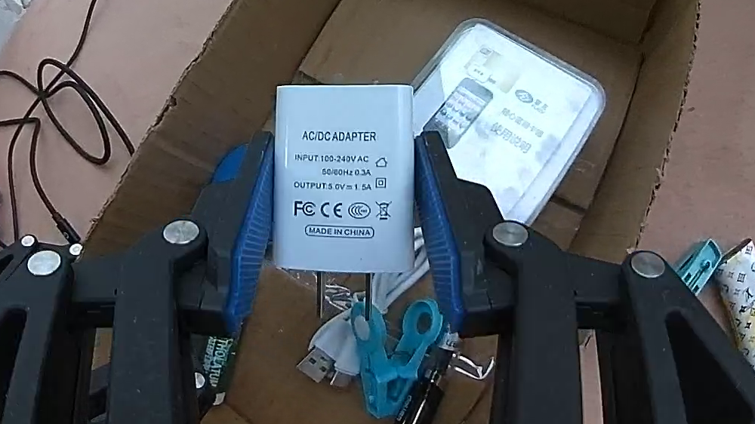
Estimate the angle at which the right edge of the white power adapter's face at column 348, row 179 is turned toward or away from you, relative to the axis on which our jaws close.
toward by 3 degrees
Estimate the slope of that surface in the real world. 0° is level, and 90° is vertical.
16 degrees
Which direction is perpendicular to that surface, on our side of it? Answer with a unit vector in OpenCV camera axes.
[0.02, 0.02, -1.00]
